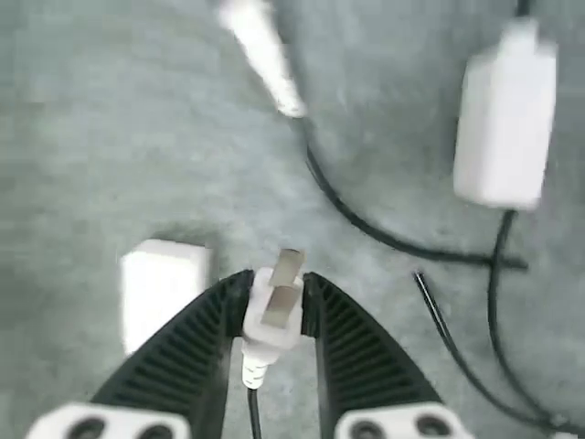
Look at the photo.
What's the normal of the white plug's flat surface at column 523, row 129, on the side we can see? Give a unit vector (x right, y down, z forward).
[-0.13, 0.28, -0.95]
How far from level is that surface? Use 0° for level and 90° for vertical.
5°
